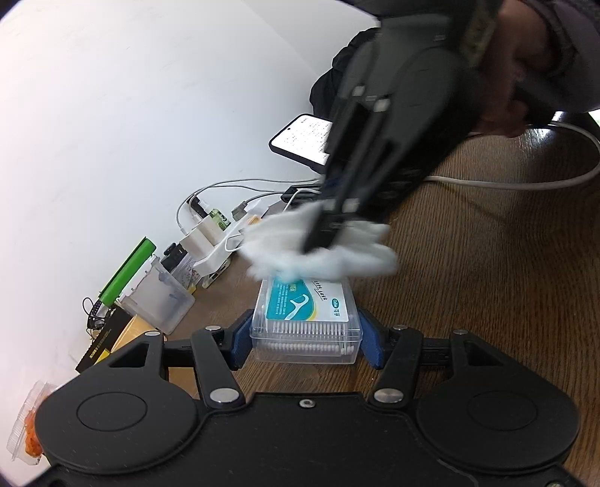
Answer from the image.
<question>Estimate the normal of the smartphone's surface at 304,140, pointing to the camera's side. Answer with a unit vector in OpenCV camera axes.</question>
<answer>(-0.22, -0.48, -0.85)</answer>
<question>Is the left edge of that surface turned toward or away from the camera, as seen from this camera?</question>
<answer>Away.</answer>
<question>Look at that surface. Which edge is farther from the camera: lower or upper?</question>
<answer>Upper.</answer>
